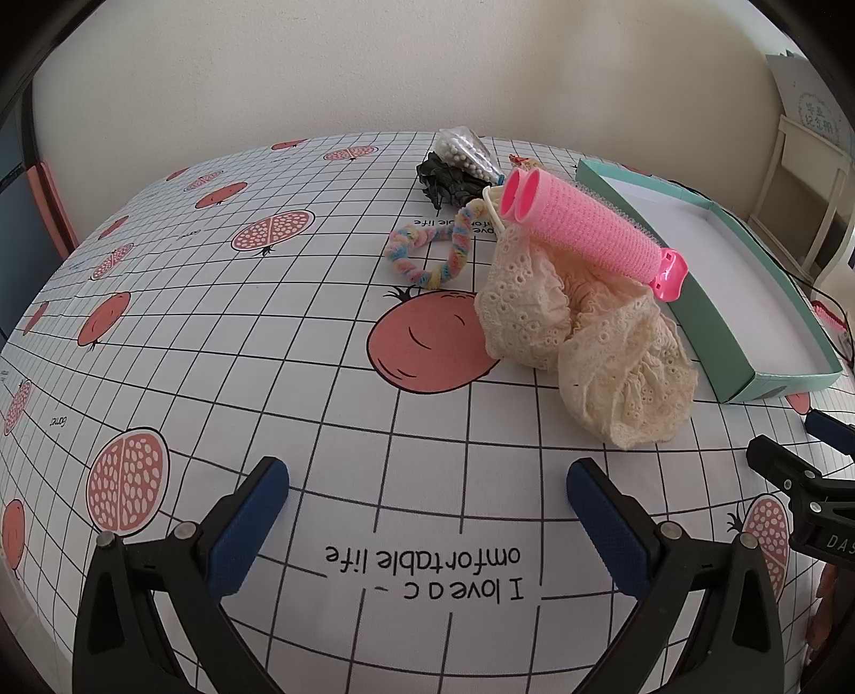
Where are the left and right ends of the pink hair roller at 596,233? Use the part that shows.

503,189 and 682,288

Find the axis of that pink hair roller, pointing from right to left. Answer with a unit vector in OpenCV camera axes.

(-0.93, -0.13, -0.35)

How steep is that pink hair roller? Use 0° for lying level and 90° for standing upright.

21°

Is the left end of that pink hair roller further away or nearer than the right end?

Nearer

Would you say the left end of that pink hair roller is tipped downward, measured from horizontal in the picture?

No

